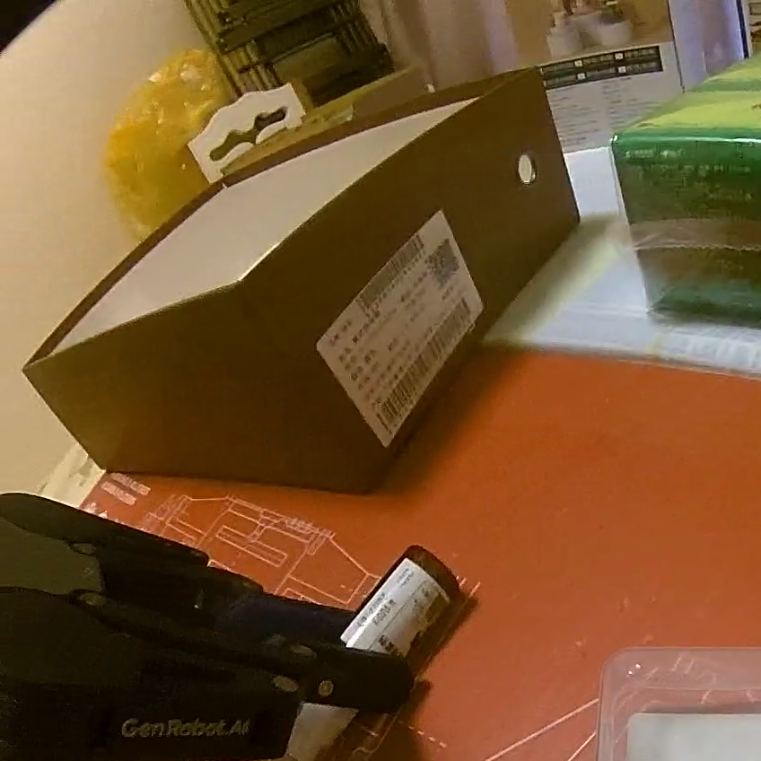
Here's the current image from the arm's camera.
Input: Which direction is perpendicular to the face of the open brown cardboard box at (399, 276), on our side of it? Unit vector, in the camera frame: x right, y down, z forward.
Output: x=0.71, y=0.00, z=-0.70
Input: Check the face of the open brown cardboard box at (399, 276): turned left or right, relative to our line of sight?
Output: right
